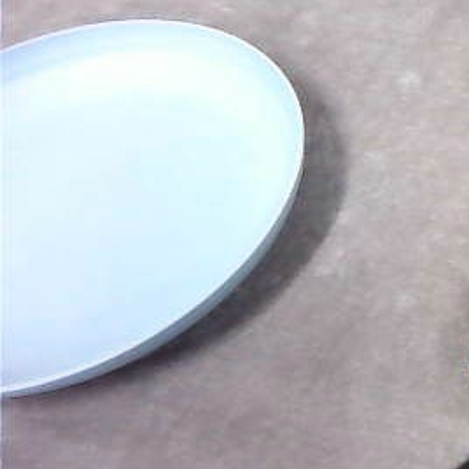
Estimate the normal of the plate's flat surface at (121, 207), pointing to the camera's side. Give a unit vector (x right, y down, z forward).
x=-0.34, y=-0.58, z=-0.74
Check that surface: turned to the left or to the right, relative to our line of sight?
left
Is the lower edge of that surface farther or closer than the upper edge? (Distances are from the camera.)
closer
